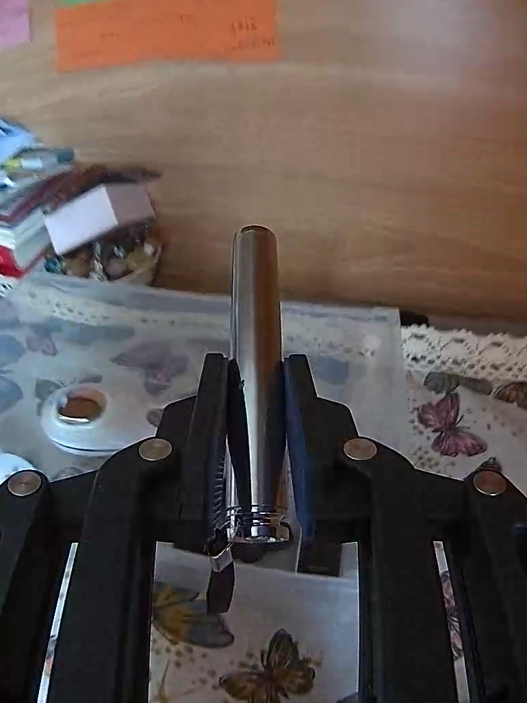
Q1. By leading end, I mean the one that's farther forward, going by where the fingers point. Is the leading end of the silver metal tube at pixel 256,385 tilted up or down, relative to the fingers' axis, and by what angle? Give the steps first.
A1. Ends: upper 256,226; lower 256,543
Axis, lower to upper (right, down, forward): x=-0.01, y=-0.89, z=0.45
Fingers: x=-0.03, y=-0.44, z=0.90
Result: 37° up

